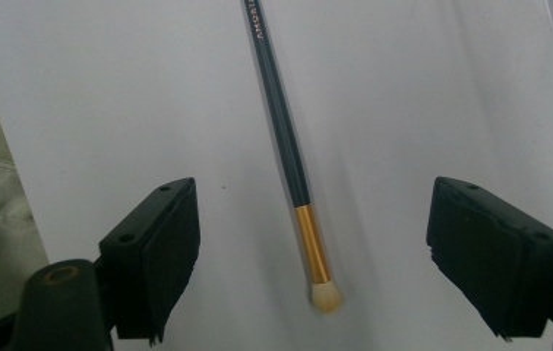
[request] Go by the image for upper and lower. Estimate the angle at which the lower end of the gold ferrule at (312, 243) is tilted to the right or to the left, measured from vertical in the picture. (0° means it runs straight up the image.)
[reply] right by 15°
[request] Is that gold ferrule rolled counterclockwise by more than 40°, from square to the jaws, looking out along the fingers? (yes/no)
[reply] no
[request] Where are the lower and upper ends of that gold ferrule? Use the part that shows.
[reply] (322, 283) and (302, 206)
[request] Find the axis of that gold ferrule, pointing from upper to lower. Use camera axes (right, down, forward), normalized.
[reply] x=0.25, y=0.97, z=0.01
